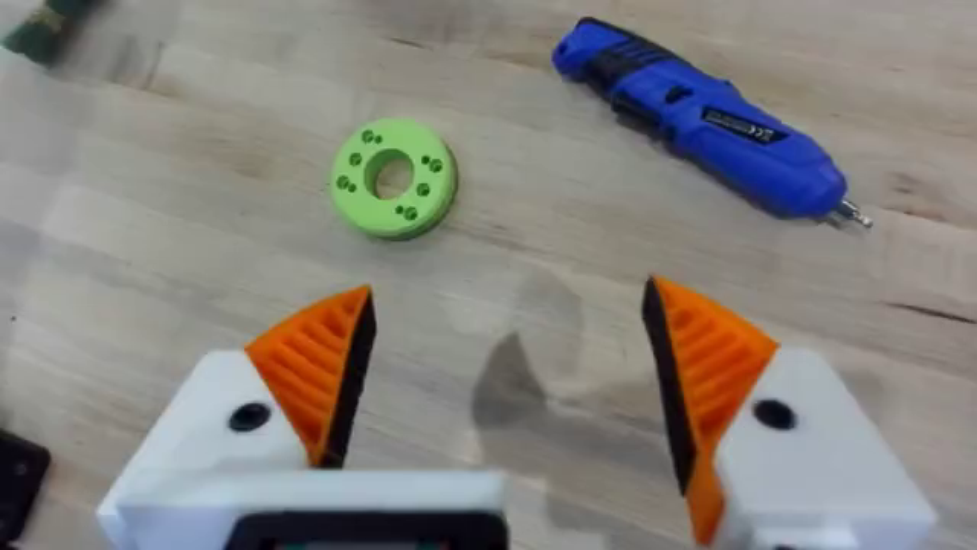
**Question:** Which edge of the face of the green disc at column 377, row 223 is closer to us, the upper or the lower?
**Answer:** The lower edge.

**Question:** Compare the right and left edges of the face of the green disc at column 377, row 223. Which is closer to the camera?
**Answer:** The right edge.

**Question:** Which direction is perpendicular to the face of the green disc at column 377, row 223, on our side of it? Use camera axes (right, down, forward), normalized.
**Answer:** x=-0.16, y=-0.18, z=-0.97

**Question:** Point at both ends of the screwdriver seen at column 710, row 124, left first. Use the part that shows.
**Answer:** column 565, row 31 and column 870, row 227

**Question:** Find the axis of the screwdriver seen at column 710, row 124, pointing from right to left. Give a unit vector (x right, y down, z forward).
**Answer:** x=-0.75, y=-0.61, z=0.24

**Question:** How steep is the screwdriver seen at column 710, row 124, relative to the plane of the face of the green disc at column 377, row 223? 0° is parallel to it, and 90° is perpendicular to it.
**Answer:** 0 degrees.

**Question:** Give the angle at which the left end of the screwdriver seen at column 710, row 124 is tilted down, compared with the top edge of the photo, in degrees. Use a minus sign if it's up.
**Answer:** -33

